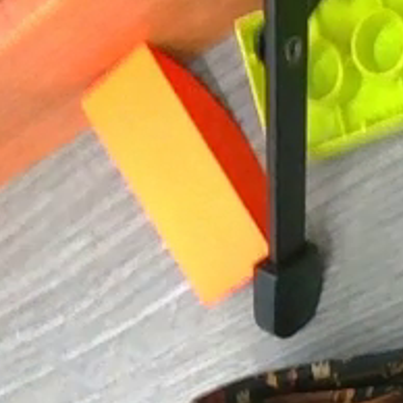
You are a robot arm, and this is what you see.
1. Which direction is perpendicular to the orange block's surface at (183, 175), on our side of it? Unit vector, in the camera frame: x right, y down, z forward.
[-0.57, 0.14, -0.81]
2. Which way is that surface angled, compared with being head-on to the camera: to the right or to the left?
Left.
